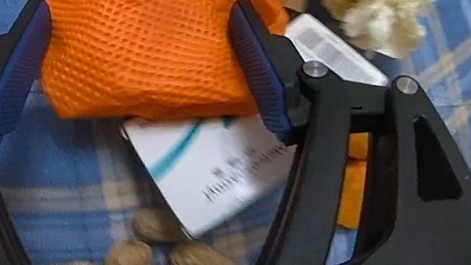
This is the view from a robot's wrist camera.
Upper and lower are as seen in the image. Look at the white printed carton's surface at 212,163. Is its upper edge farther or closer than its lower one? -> farther
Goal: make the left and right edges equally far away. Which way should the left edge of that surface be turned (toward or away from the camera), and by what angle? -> turn it 1 deg away from the camera
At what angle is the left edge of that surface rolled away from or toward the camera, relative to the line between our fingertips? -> 9 deg away
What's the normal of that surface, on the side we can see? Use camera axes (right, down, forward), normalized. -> (0.06, -0.34, -0.94)
